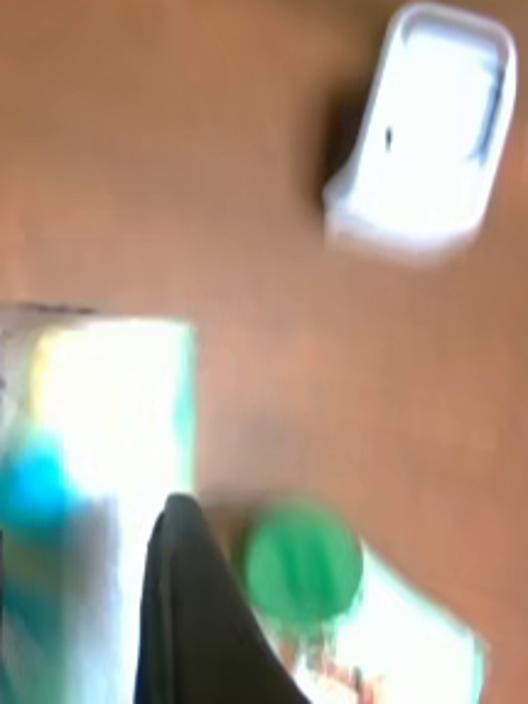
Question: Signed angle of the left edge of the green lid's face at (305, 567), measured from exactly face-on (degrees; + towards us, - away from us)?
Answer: 26

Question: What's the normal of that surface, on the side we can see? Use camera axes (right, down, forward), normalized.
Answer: x=0.40, y=-0.14, z=-0.90

